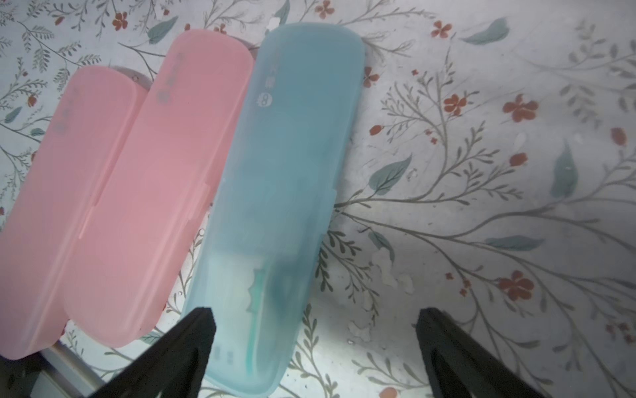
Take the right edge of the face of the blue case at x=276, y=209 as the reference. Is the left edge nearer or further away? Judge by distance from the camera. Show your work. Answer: Normal (right, down, forward): (-0.18, -0.13, -0.98)
Result: Further away
